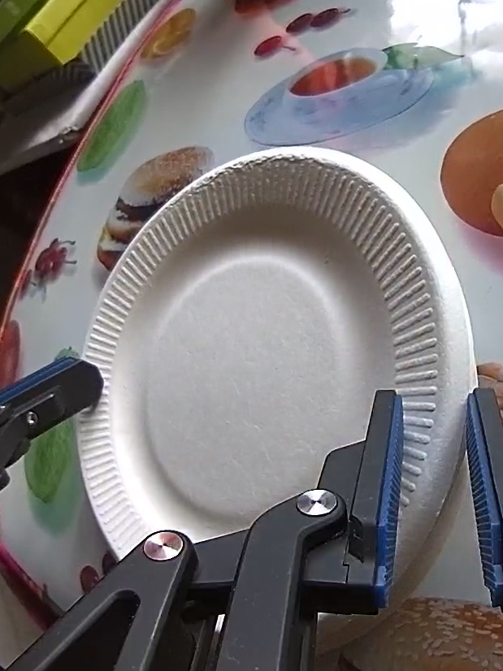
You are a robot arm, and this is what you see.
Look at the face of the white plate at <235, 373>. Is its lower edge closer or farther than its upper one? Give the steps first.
Normal (right, down, forward): [-0.64, -0.23, -0.73]
Result: closer
